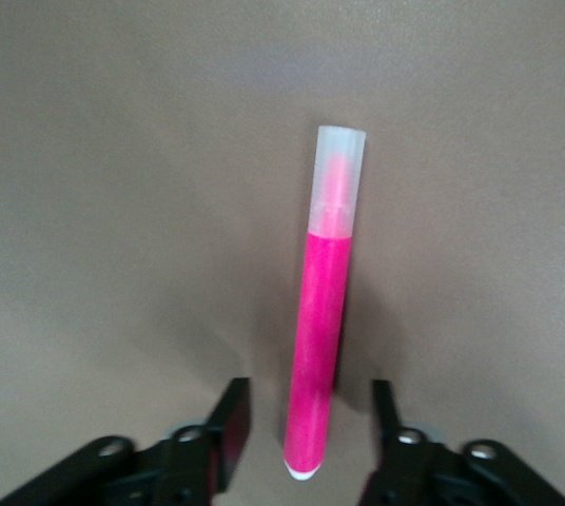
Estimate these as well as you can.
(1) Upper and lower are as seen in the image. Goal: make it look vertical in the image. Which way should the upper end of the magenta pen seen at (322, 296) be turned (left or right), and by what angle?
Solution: Turn it left by 6°
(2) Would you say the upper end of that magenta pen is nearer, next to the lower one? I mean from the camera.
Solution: Yes
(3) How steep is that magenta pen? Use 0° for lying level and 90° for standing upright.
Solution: 3°
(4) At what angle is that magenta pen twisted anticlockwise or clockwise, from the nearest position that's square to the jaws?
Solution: Clockwise by 7°
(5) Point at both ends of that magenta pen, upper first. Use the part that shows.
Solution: (340, 127) and (302, 479)
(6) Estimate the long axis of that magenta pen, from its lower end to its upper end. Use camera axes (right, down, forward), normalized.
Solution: x=0.09, y=-0.98, z=-0.18
